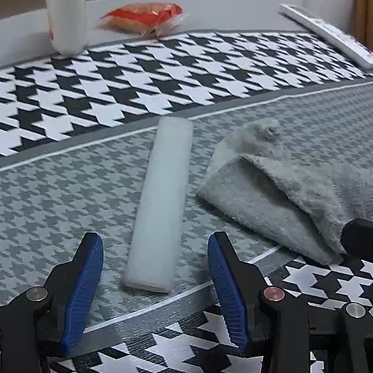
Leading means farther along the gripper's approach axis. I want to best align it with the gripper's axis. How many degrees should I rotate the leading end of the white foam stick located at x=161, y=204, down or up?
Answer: turn it 35 degrees down
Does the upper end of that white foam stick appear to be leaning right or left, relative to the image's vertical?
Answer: right
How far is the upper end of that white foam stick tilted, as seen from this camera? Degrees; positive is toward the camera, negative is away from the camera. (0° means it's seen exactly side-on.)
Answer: -35
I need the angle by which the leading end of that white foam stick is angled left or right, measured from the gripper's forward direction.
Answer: 11 degrees right
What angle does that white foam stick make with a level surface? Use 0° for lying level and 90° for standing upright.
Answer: 1 degree
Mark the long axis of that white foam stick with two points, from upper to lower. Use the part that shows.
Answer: x=176, y=116 and x=146, y=291
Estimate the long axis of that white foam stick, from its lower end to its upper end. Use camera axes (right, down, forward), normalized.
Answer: (0.09, -0.80, 0.59)
